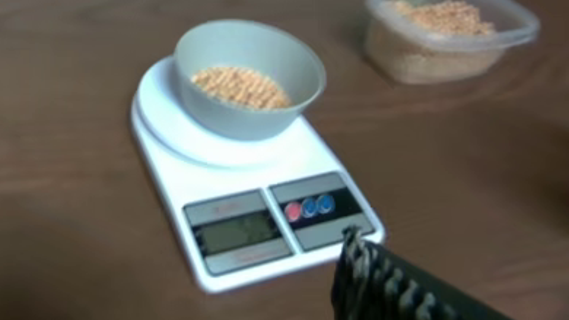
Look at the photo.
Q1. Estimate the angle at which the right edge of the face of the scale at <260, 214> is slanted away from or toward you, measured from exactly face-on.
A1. 22° away from me

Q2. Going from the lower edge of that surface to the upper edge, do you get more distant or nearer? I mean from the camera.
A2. more distant

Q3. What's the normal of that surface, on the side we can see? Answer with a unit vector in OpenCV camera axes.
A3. (0.36, -0.56, -0.74)

